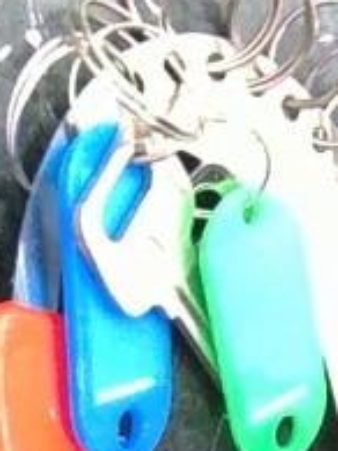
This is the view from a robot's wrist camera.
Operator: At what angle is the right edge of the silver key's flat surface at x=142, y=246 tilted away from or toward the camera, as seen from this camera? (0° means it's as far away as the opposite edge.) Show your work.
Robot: Normal (right, down, forward): [0.80, -0.06, -0.60]
Result: 51 degrees away from the camera.
